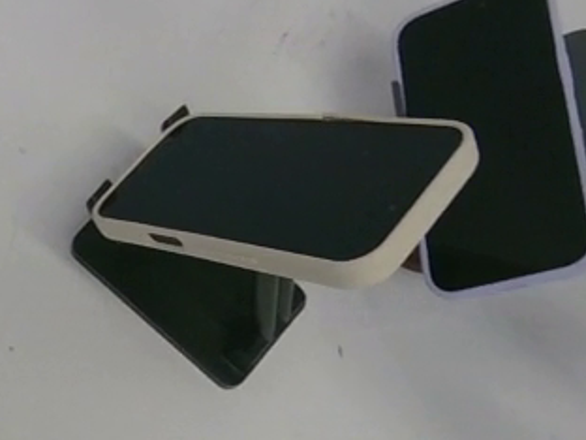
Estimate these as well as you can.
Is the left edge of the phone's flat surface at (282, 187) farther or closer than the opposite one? Farther
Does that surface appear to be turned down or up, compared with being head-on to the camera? Up
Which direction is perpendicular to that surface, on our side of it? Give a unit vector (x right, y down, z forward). x=-0.34, y=-0.76, z=-0.55
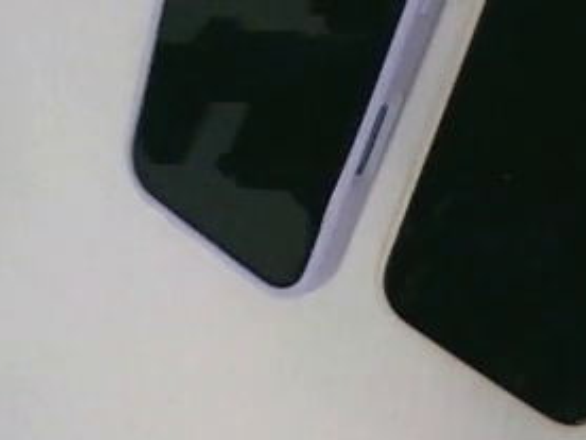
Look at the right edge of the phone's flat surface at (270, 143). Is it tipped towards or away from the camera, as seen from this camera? Towards
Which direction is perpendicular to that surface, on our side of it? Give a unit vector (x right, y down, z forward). x=-0.61, y=0.16, z=-0.78
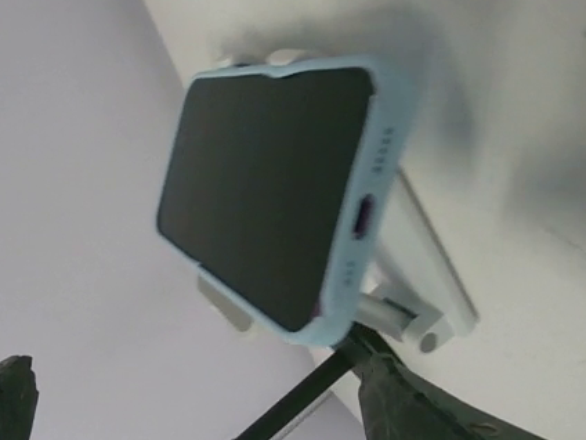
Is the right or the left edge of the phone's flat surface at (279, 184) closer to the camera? Right
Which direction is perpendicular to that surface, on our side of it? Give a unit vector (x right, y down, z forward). x=-0.84, y=-0.19, z=-0.51
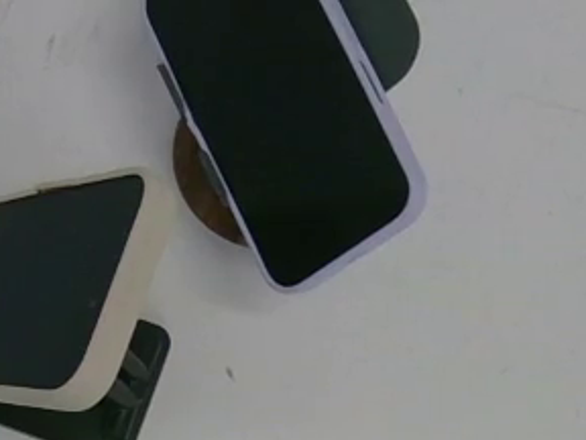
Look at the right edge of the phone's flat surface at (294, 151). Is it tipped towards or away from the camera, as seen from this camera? Towards
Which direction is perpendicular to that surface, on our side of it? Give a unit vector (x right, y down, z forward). x=-0.52, y=-0.01, z=-0.85
